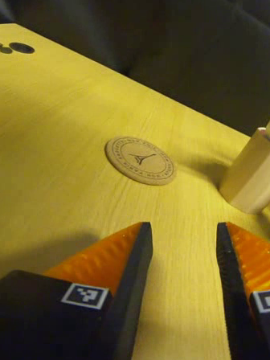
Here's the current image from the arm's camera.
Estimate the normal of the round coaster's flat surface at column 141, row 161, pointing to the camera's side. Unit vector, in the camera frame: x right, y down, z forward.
[0.40, -0.68, -0.62]
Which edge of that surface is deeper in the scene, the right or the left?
Right
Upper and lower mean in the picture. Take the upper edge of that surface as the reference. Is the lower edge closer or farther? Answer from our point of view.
Closer
